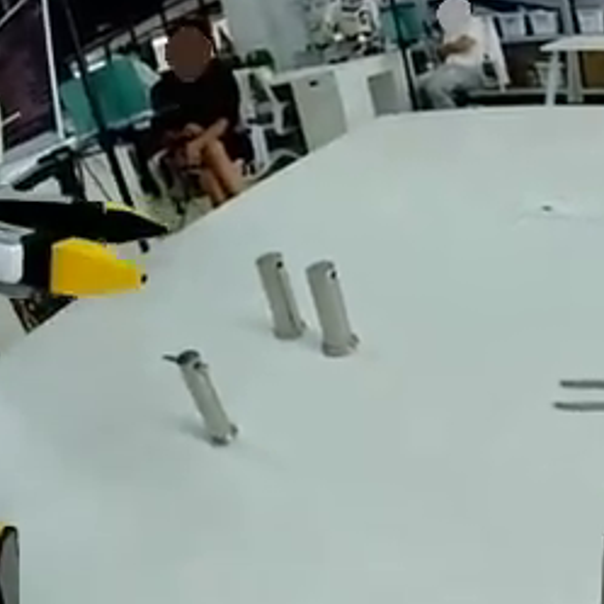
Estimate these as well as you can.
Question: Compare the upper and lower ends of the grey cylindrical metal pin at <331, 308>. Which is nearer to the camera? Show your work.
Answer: Ends: upper <319, 261>; lower <342, 356>
Axis, lower to upper (right, down, forward): [-0.24, -0.87, -0.44]
Result: The upper end

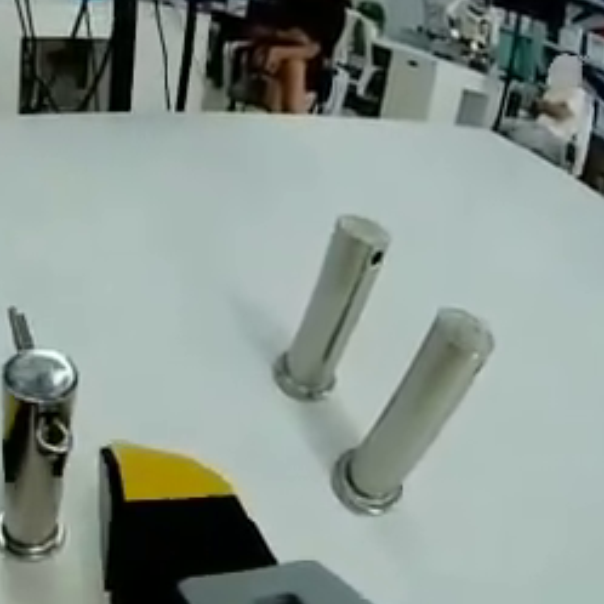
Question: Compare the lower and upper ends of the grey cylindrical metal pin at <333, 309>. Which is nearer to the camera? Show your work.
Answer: Ends: upper <367, 220>; lower <292, 396>
Axis, lower to upper (right, down, forward): [0.32, -0.81, -0.49]
Result: The upper end

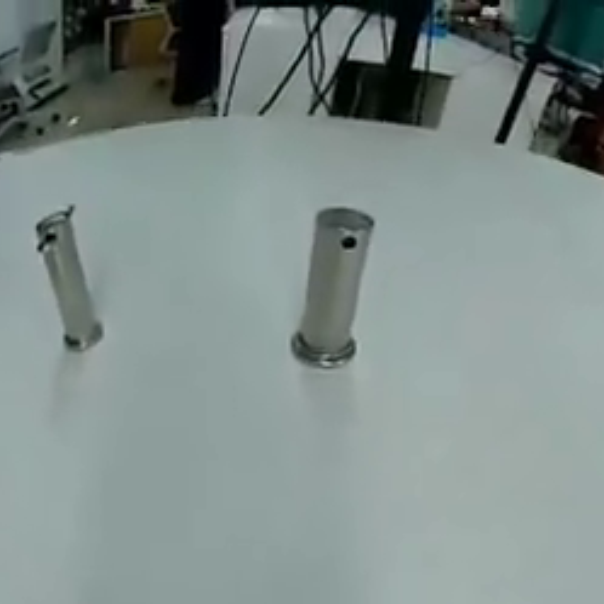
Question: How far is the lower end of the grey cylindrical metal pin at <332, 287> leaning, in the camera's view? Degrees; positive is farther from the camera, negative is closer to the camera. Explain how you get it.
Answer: Ends: lower <319, 367>; upper <346, 208>
Axis, upper to lower (right, down, forward): [-0.08, 0.81, 0.58]
Result: 34

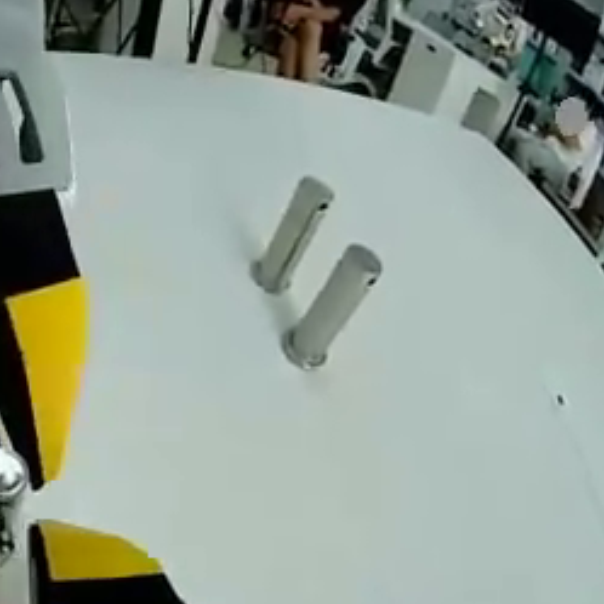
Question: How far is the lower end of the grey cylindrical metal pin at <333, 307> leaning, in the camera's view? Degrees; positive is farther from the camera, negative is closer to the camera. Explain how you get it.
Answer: Ends: lower <294, 363>; upper <369, 250>
Axis, upper to lower (right, down, forward): [-0.47, 0.70, 0.55]
Result: 32

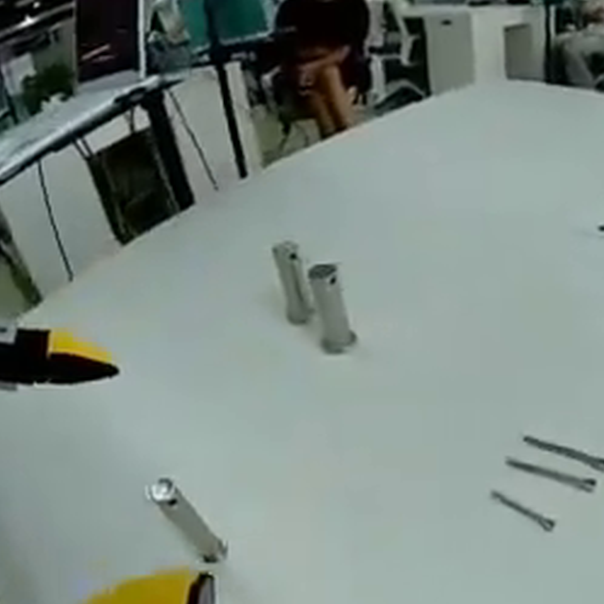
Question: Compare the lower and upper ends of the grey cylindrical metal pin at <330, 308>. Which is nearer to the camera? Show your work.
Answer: Ends: upper <320, 264>; lower <341, 352>
Axis, lower to upper (right, down, forward): [-0.22, -0.82, -0.53]
Result: The upper end

